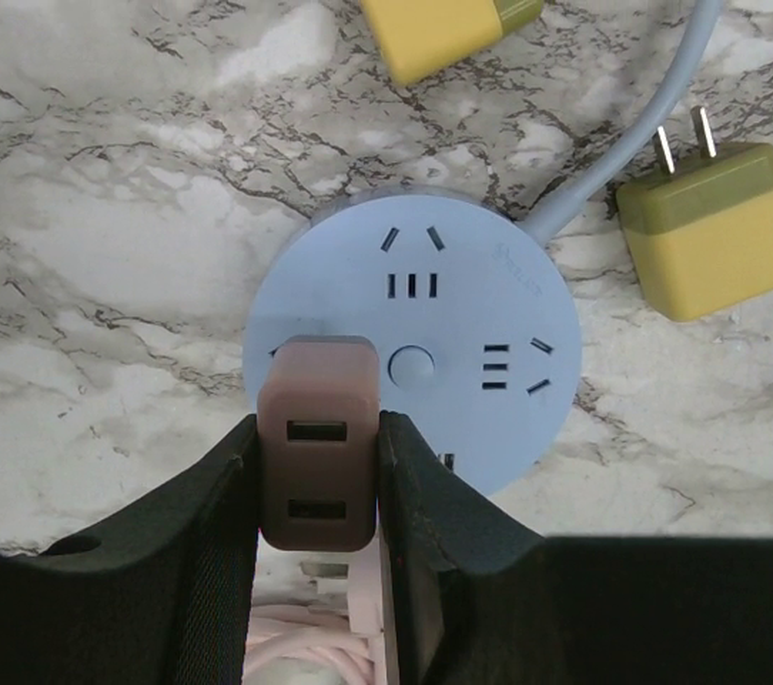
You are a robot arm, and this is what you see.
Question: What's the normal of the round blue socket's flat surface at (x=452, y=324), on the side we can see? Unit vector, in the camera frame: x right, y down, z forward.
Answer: [0.06, 0.30, -0.95]

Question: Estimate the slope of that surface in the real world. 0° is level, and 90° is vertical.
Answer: 1°

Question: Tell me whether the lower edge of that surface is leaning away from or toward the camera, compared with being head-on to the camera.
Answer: away

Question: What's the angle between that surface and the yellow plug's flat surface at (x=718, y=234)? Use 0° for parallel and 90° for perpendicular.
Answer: 3°

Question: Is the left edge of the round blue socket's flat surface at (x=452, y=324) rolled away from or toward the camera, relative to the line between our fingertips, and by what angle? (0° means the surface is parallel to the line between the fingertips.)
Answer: 0°

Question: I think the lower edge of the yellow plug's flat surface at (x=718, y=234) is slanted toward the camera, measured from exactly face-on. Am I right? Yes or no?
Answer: no

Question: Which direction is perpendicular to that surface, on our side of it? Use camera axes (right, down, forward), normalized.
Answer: [0.03, 0.33, -0.94]

